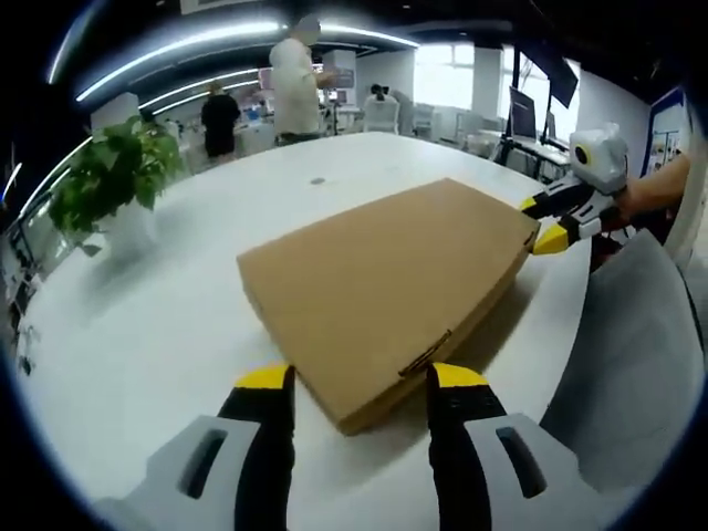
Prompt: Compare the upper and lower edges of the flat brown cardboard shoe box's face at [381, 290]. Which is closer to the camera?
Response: lower

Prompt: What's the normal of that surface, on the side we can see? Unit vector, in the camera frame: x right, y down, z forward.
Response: (-0.01, -0.75, -0.66)

